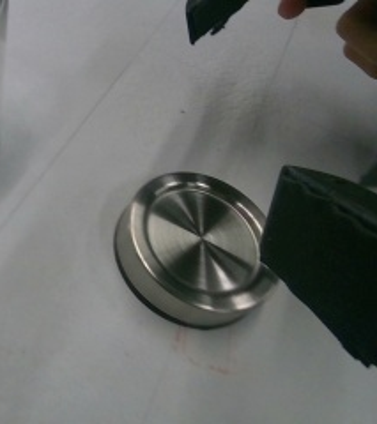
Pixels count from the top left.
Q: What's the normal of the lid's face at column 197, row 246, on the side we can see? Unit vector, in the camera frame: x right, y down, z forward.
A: (0.44, -0.52, -0.73)
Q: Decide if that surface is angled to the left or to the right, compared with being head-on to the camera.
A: to the right
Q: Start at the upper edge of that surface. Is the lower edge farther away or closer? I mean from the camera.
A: closer
